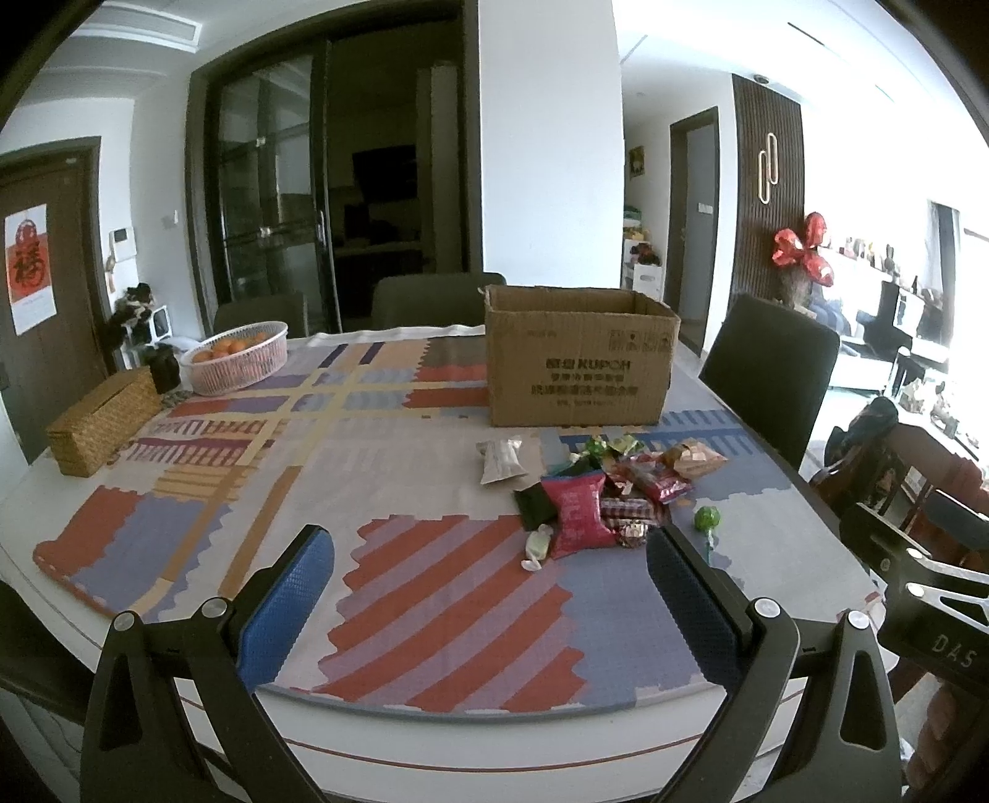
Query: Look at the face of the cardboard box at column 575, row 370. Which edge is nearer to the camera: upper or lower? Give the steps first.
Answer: Normal (right, down, forward): x=0.00, y=0.50, z=-0.87
Result: upper
